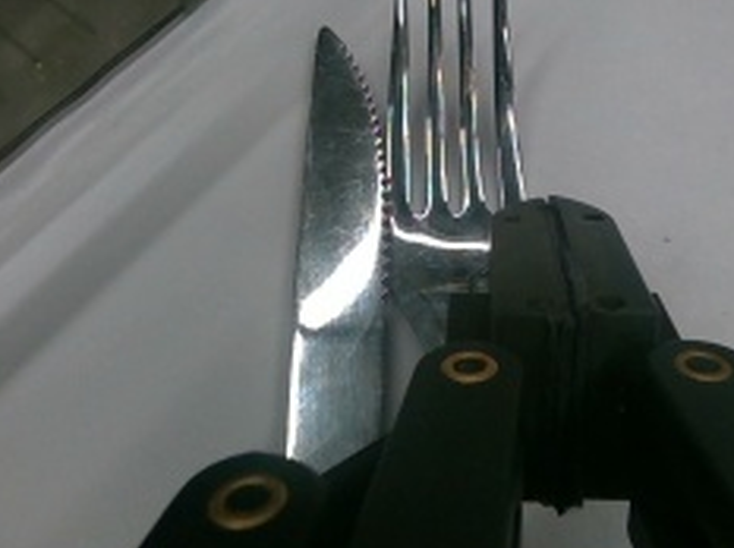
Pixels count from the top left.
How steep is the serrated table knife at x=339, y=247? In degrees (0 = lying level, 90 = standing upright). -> 0°
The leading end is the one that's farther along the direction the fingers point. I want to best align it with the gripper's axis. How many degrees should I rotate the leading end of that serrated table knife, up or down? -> turn it 48° down
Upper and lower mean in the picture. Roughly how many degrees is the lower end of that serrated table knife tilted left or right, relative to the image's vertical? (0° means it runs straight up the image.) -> 2° left
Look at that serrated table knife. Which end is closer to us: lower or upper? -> lower
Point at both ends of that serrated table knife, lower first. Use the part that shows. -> x=333, y=470 and x=345, y=31
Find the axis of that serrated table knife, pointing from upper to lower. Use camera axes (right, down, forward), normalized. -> [0.00, 0.94, -0.33]
